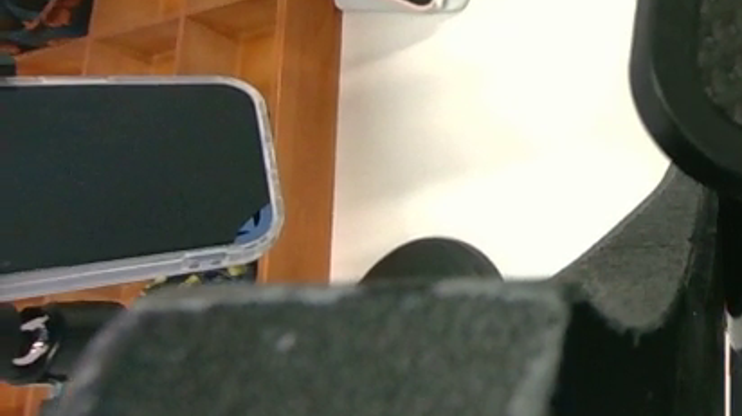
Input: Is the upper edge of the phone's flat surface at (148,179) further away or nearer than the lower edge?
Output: Further away
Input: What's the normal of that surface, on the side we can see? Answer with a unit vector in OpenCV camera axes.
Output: x=0.21, y=-0.49, z=-0.85
